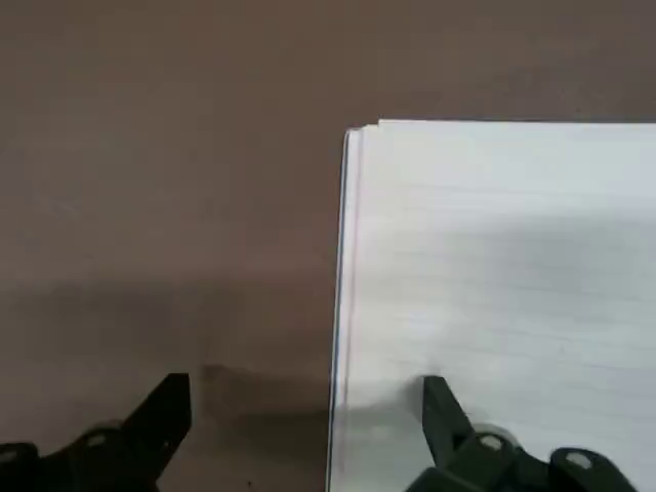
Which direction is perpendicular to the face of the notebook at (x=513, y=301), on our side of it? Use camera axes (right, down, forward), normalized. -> x=-0.12, y=0.03, z=-0.99
